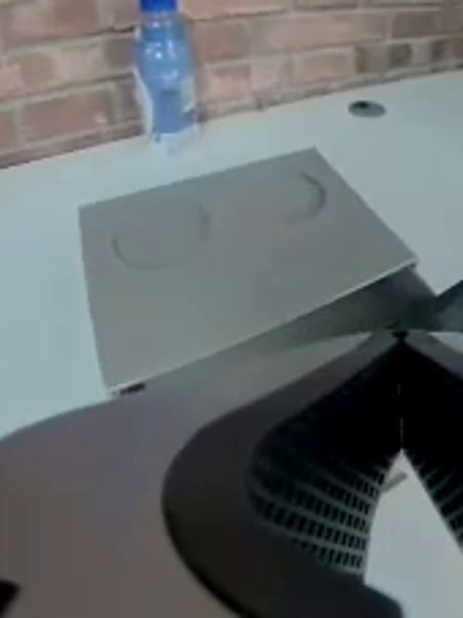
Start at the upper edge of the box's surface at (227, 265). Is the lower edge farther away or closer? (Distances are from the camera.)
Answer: closer
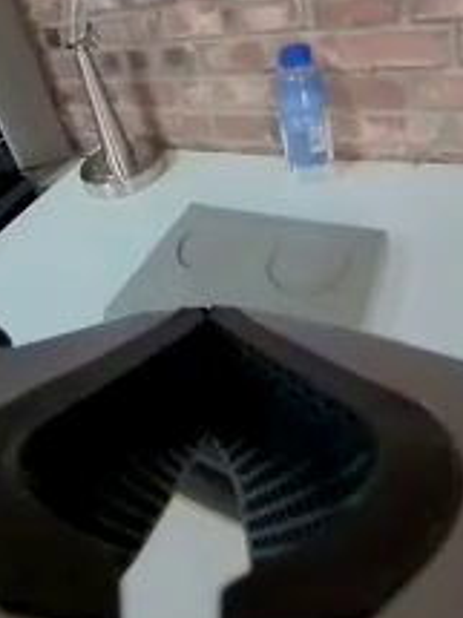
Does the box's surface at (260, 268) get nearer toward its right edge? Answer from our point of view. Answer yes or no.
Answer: yes
